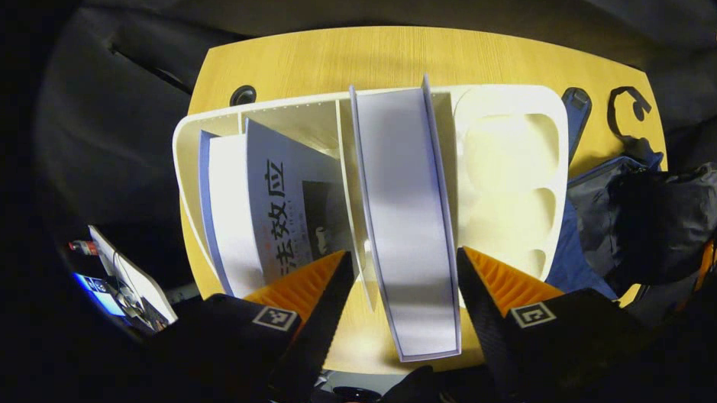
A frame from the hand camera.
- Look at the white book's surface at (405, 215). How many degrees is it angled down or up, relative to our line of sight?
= 13 degrees down.
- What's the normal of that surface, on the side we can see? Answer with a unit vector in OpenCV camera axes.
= x=-0.19, y=0.16, z=-0.97
